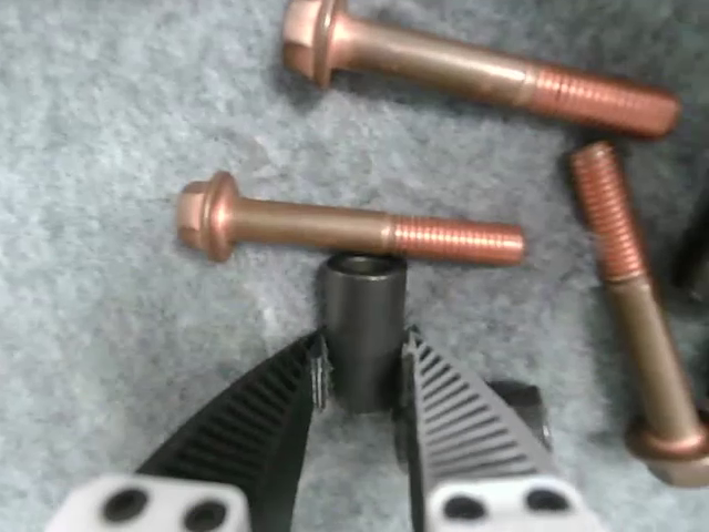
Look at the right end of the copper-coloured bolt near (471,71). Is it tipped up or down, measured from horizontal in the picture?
down
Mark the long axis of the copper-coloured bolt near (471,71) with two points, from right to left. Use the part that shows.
(676,119) and (283,27)
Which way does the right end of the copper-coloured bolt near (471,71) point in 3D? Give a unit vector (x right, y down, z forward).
[0.97, 0.23, 0.00]
